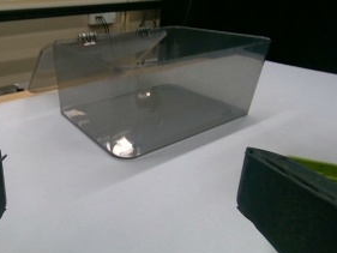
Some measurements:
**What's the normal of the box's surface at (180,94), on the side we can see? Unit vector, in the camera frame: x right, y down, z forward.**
[0.69, 0.40, -0.60]

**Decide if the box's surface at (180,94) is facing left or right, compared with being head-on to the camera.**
Right.

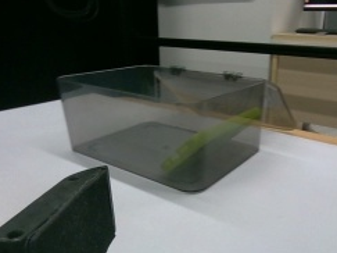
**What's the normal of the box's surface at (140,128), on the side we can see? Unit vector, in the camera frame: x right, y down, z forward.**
[-0.65, 0.26, -0.71]

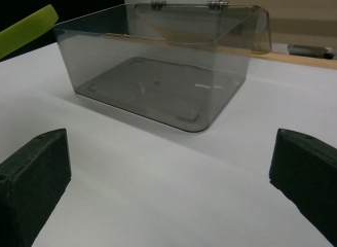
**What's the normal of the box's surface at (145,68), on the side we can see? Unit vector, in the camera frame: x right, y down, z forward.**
[-0.52, 0.53, -0.67]

